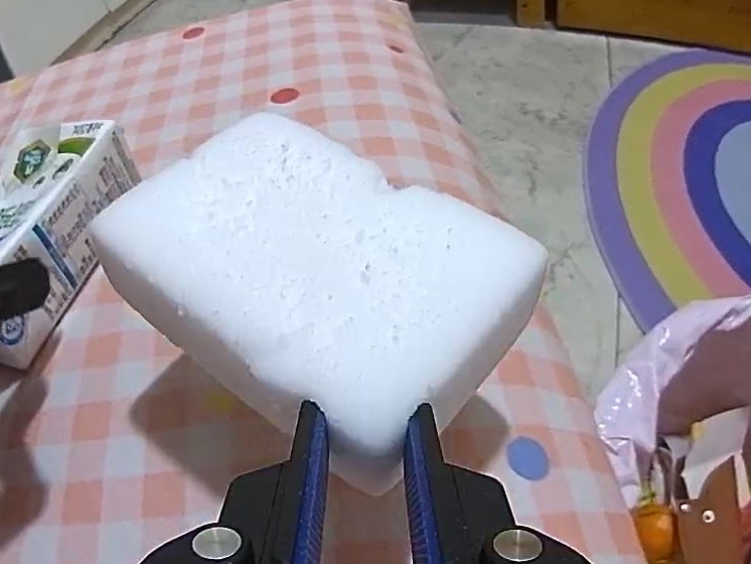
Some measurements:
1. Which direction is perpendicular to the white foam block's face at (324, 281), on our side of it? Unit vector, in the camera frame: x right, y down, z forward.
(-0.02, -0.64, -0.77)
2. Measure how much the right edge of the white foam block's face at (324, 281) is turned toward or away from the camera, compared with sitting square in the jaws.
toward by 2°
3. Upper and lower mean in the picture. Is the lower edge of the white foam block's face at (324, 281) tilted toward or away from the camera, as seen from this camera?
toward
